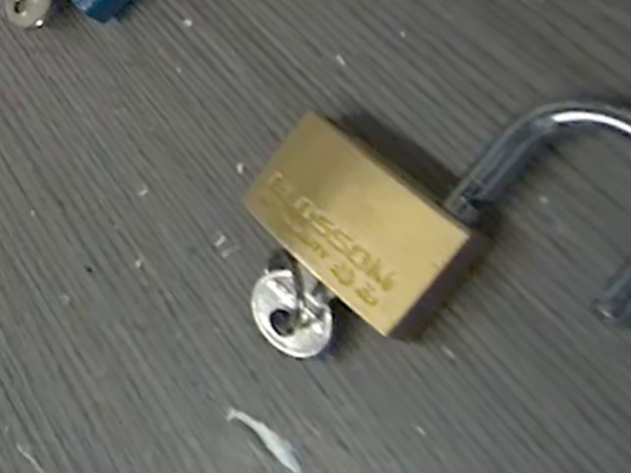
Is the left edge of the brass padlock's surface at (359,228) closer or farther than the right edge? farther
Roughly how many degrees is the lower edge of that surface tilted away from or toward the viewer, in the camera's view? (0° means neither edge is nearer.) toward the viewer by 10 degrees
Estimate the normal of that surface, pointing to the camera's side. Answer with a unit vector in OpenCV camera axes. (-0.49, -0.14, -0.86)
